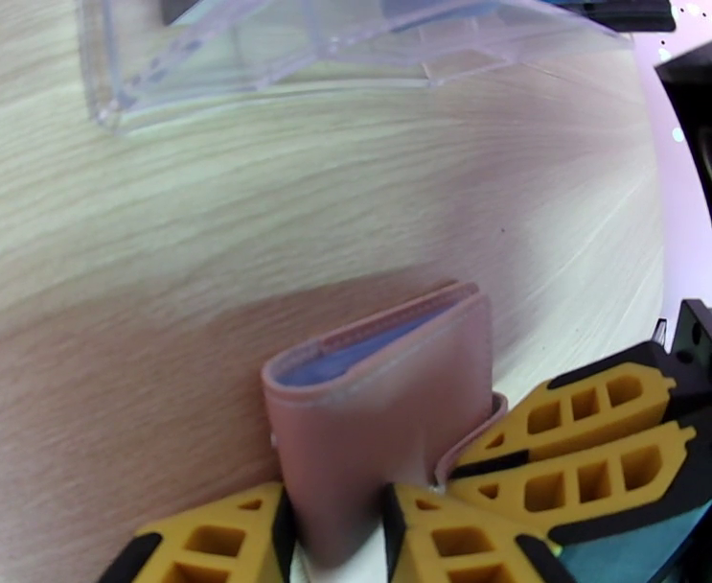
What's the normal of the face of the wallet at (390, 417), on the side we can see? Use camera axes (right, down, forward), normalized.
(0.66, 0.07, -0.74)
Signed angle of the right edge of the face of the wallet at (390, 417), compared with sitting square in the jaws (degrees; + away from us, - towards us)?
38
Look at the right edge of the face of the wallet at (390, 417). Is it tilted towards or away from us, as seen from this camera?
away
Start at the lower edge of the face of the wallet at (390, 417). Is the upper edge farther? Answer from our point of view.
no
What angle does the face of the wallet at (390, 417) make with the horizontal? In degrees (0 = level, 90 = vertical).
4 deg
